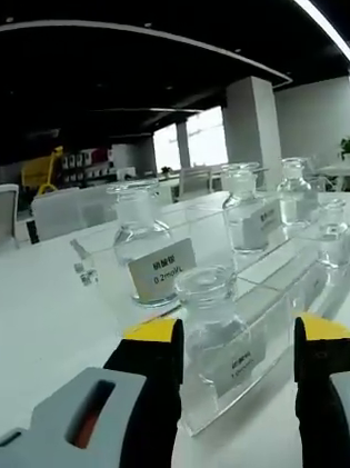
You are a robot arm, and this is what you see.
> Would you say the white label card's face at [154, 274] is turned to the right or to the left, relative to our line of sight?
Right.
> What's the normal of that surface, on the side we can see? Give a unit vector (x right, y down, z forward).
(0.44, 0.03, -0.90)
